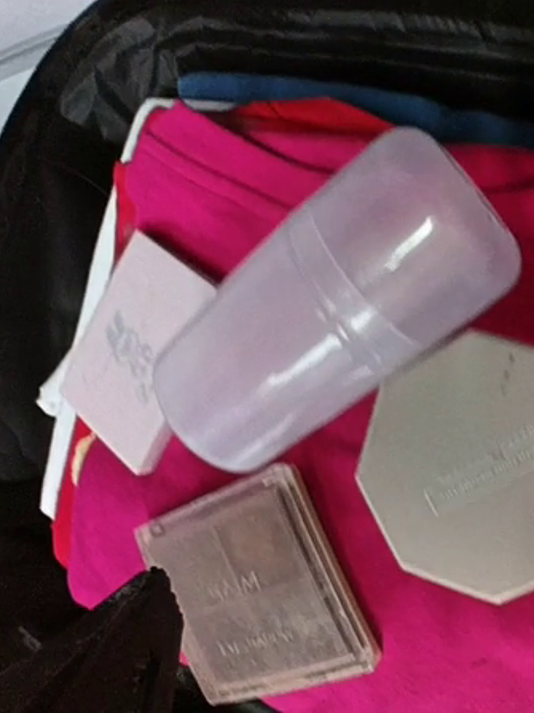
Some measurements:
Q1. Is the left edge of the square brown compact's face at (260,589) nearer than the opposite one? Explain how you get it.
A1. Normal (right, down, forward): [-0.51, -0.09, -0.86]
Result: no

